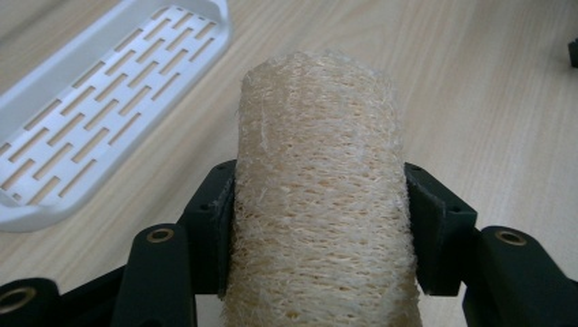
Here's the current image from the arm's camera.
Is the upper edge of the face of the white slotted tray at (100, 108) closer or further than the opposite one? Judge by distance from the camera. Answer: Further.
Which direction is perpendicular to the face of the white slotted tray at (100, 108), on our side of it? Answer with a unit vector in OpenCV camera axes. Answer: [-0.01, -0.42, -0.91]
